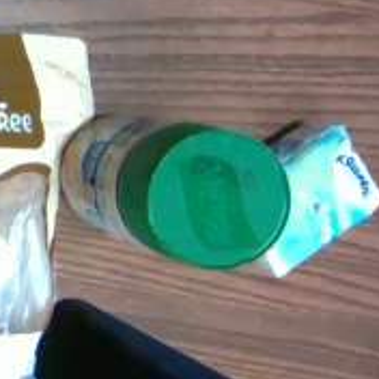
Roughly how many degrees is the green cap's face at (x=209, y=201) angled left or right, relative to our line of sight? 35° right
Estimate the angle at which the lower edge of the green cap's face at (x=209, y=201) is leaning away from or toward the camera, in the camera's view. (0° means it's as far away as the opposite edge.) 12° away
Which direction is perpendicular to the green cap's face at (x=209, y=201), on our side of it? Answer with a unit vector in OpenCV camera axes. [0.55, 0.15, -0.82]
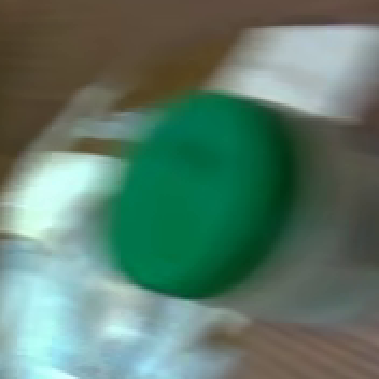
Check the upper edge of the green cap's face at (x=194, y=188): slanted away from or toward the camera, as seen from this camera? away
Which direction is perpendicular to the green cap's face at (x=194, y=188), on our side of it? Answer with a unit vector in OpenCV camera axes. [-0.70, -0.26, -0.67]
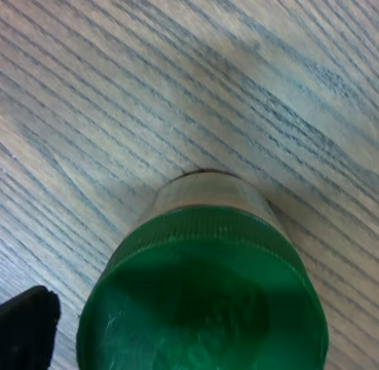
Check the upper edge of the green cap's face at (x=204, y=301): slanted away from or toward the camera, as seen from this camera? toward
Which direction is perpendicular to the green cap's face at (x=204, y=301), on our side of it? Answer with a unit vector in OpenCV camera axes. [-0.04, 0.10, -0.99]
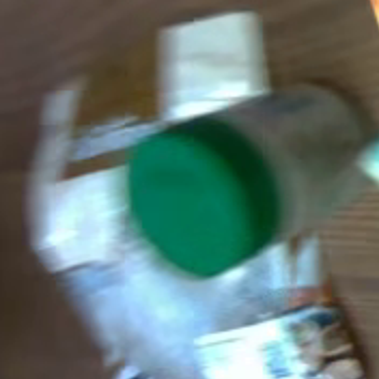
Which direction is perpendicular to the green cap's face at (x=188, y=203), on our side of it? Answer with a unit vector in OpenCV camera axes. [-0.74, 0.36, -0.57]
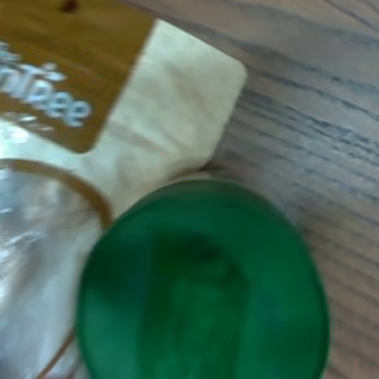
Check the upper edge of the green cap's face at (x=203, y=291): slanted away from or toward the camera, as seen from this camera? toward
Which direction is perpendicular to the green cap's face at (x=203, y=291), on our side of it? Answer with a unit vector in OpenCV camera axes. [-0.14, 0.08, -0.99]
